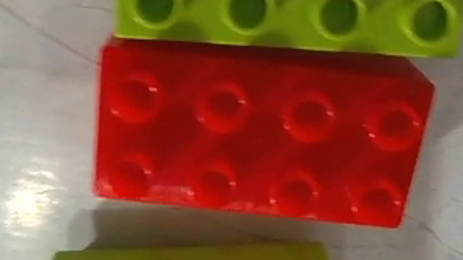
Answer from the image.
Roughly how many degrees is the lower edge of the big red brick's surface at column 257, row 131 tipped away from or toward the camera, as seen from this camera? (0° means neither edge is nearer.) 20° away
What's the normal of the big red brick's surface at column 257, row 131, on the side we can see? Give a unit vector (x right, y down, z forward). x=0.02, y=0.34, z=-0.94
